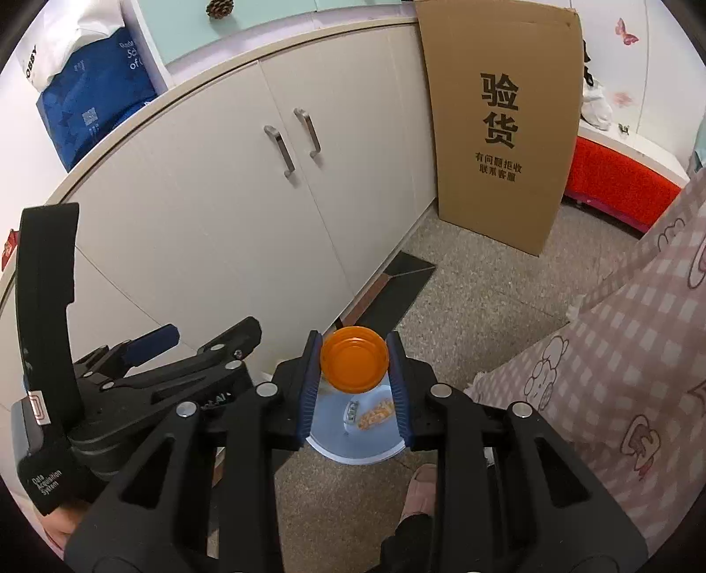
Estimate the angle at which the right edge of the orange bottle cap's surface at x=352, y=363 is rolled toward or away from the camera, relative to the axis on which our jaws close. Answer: Away from the camera by 1 degree
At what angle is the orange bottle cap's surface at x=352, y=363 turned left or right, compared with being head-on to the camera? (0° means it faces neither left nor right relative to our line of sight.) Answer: 0 degrees
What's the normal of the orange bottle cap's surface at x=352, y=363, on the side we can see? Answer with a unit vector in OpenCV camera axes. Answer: (0.01, -0.26, -0.97)
